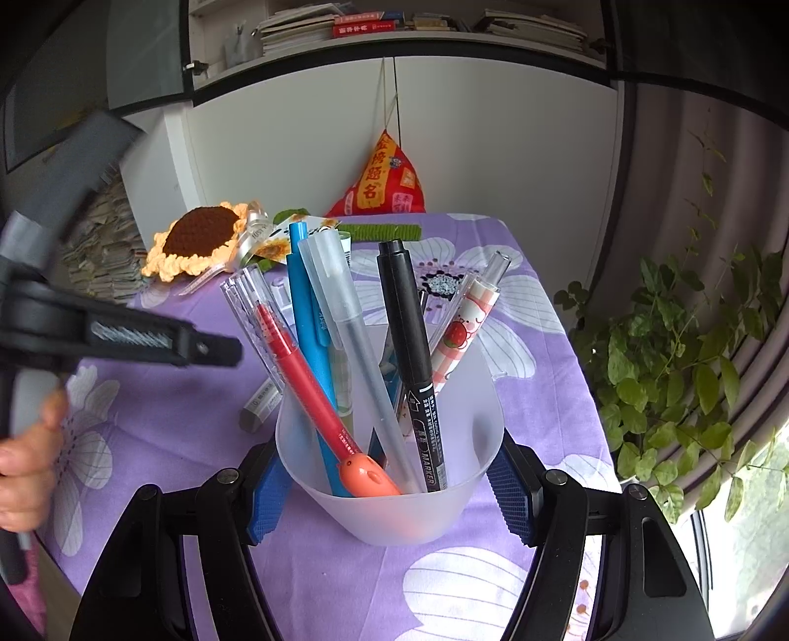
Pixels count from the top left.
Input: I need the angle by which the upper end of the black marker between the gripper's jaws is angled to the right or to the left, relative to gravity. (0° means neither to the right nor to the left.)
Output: 11 degrees left
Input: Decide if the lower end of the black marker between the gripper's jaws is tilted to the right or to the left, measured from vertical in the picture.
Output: right
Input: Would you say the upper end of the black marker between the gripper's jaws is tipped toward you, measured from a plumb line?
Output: no
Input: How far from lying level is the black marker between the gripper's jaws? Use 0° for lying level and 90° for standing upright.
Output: 62 degrees
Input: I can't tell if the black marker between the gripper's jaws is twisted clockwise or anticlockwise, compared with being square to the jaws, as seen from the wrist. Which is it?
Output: anticlockwise
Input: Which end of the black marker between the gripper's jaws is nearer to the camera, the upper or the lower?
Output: upper
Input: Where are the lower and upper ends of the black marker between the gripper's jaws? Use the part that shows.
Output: [436, 491] and [390, 240]
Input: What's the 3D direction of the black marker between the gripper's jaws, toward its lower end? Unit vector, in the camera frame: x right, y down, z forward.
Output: x=0.19, y=0.96, z=0.21
